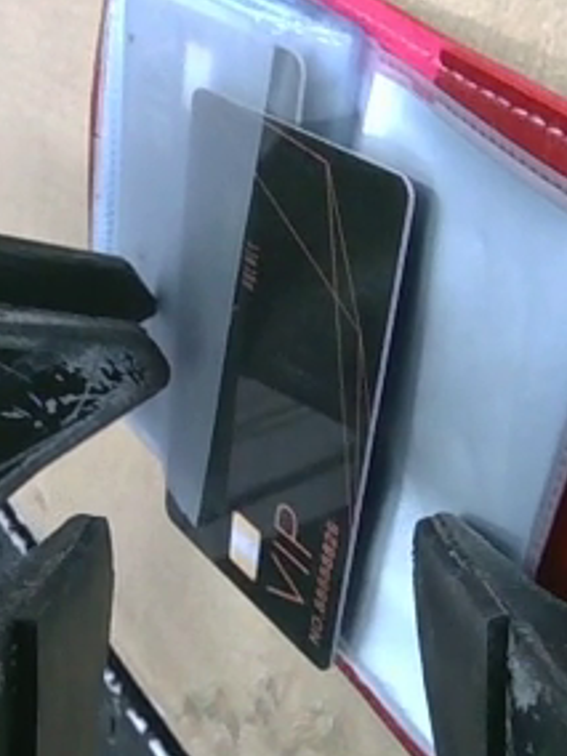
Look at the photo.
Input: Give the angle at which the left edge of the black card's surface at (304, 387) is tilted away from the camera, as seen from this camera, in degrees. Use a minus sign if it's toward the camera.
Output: 55
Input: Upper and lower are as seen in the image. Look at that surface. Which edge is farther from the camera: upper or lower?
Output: The lower edge.
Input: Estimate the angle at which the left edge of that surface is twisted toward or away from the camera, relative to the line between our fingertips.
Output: 55° away from the camera.
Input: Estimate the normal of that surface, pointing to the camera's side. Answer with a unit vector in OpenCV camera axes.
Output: (-0.81, 0.19, -0.55)
